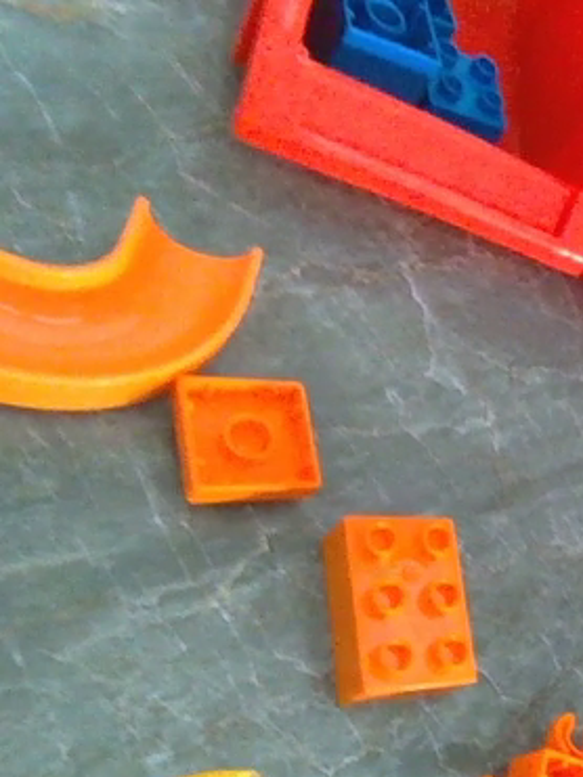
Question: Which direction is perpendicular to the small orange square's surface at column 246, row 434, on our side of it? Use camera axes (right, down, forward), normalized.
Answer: x=0.24, y=-0.46, z=-0.85

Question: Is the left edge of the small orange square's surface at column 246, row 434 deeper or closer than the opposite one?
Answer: Closer

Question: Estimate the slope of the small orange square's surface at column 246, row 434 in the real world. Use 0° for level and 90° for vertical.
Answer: 3 degrees

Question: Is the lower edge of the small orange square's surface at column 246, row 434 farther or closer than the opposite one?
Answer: Closer

